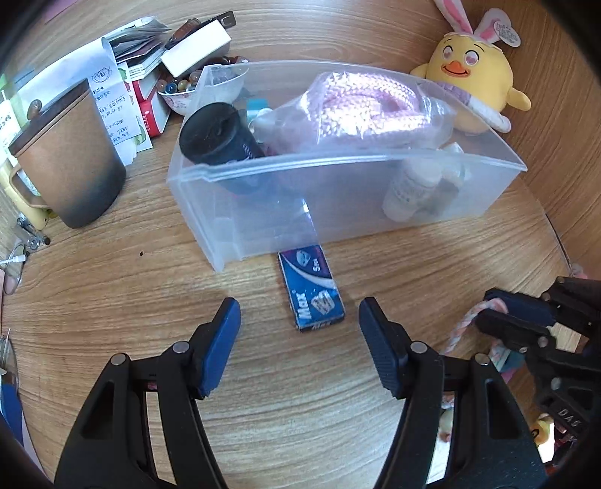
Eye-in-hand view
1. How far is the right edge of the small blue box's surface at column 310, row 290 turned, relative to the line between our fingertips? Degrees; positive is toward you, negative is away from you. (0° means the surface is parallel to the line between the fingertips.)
-3
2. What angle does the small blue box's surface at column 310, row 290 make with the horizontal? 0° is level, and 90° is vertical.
1°
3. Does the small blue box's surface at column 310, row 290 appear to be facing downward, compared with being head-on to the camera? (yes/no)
no
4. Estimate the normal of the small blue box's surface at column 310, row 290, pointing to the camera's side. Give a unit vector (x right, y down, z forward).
(0.06, -0.54, -0.84)
